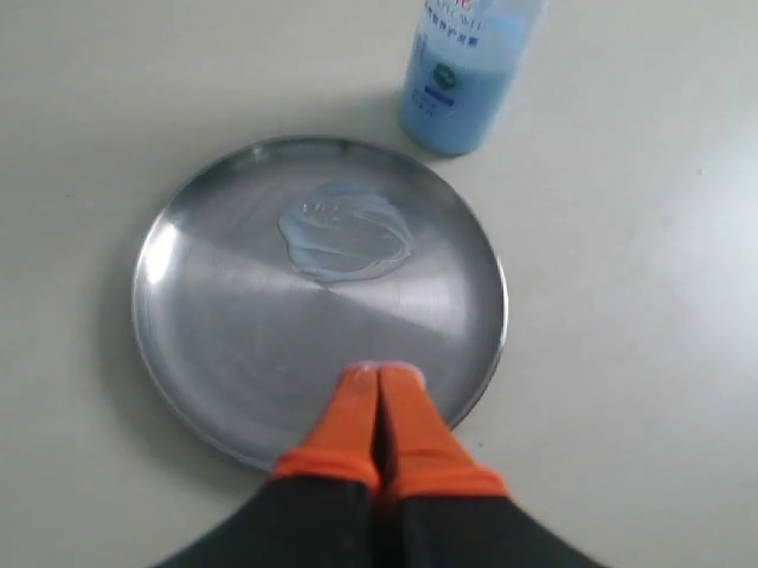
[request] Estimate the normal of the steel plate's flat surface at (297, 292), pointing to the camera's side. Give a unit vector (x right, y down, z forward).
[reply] (0.15, -0.43, -0.89)
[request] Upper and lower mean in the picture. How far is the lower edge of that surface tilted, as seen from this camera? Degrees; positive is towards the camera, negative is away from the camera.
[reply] 25
